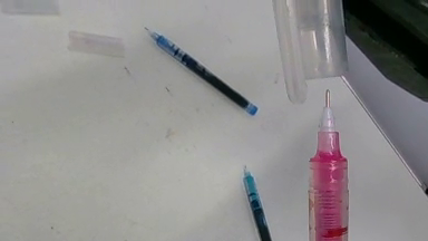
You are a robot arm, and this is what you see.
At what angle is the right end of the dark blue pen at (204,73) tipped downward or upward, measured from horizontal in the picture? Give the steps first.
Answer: Ends: right (256,112); left (144,29)
Result: down by 37 deg
